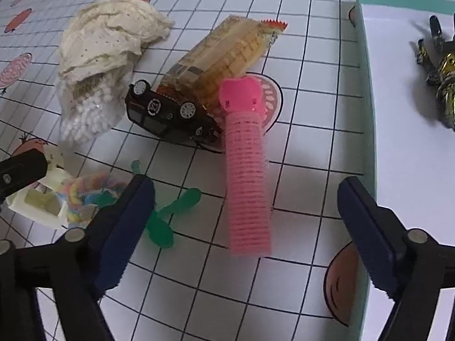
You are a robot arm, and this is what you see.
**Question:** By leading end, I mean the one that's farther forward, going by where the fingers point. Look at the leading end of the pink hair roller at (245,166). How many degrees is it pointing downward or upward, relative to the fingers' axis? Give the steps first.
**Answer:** Ends: upper (240,75); lower (249,257)
Axis, lower to upper (right, down, forward): x=-0.02, y=-0.95, z=0.33
Fingers: x=0.05, y=-0.48, z=0.87
Result: 42 degrees up

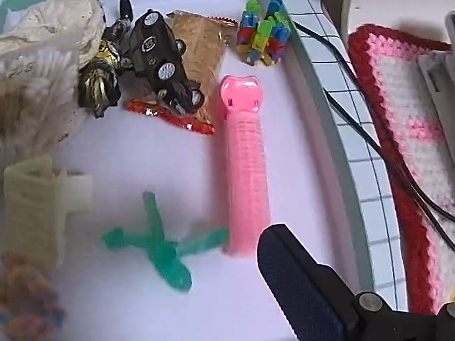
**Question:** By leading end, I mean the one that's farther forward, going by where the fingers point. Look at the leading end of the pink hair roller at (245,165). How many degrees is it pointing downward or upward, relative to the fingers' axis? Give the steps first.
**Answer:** Ends: upper (237,74); lower (247,257)
Axis, lower to upper (right, down, forward): x=-0.04, y=-0.94, z=0.34
Fingers: x=-0.31, y=-0.39, z=0.87
Result: 48 degrees up

